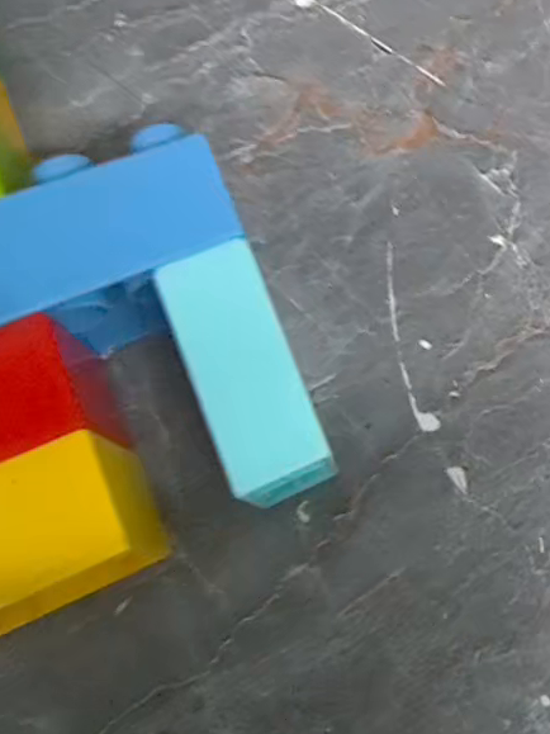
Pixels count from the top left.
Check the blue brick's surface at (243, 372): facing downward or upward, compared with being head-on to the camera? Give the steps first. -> Normal (right, down, forward): (-0.09, -0.21, -0.97)
Result: upward
